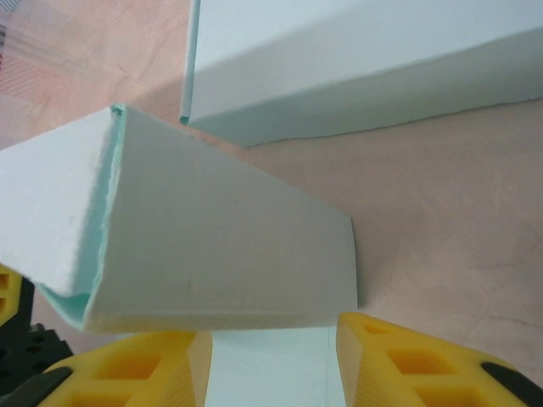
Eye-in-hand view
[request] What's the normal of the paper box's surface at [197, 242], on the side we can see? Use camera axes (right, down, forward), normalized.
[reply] [0.79, -0.15, -0.60]
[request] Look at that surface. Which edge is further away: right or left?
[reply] The right edge.
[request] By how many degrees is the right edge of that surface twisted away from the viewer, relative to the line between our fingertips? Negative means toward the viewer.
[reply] 52
